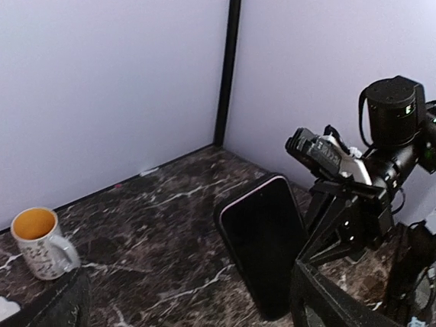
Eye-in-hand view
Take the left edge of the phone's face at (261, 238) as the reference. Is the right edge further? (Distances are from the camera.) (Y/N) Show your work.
Normal (right, down, forward): (0.25, 0.05, -0.97)
Result: Y
